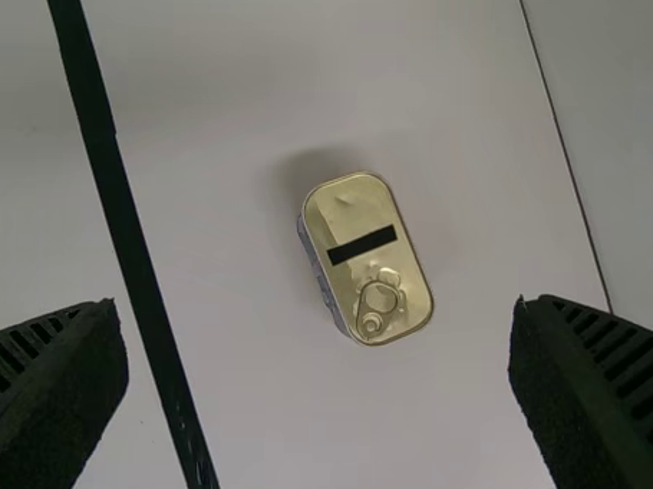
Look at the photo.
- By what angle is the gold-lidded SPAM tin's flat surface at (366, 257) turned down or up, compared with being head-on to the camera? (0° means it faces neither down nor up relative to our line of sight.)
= Up by 6 degrees.
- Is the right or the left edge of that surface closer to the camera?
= The left edge.
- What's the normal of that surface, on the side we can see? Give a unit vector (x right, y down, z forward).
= x=0.15, y=-0.12, z=-0.98
